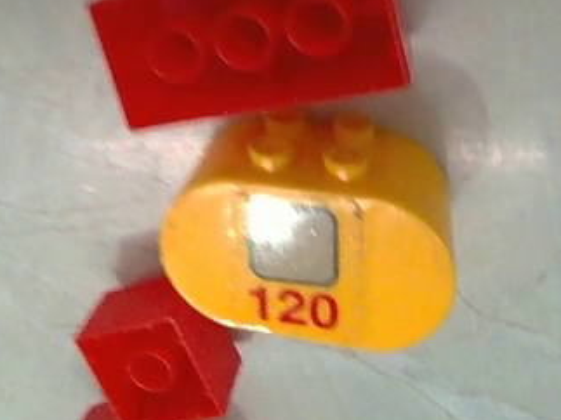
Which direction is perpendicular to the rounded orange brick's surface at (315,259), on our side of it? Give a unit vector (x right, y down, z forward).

(-0.18, 0.51, -0.84)

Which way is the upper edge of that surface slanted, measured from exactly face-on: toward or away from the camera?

Toward the camera

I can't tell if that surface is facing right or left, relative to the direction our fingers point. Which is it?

Left

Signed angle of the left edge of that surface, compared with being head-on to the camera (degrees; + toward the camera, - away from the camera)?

-10

